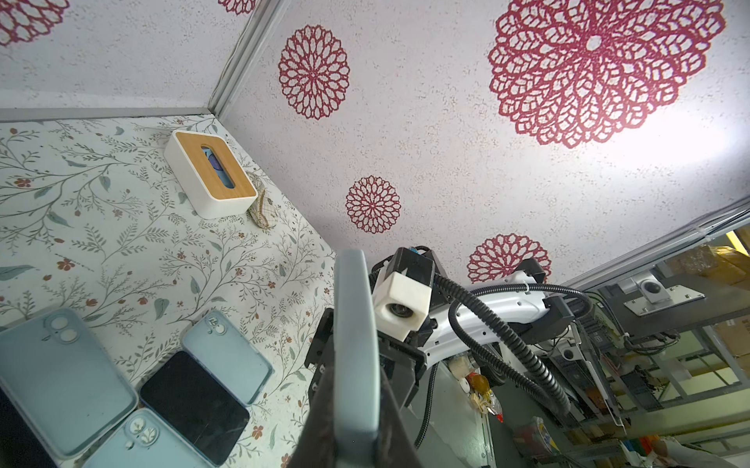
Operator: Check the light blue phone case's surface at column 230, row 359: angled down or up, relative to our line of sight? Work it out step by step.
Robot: Normal (right, down, forward): [0.72, -0.56, -0.41]
Result: up
